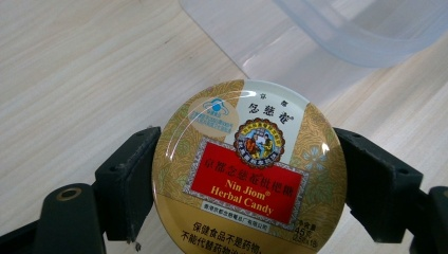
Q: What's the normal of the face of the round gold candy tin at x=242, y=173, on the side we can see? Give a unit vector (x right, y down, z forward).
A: [0.00, -0.09, -1.00]
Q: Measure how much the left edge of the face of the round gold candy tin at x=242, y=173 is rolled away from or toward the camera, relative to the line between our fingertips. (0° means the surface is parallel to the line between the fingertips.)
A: 0 degrees
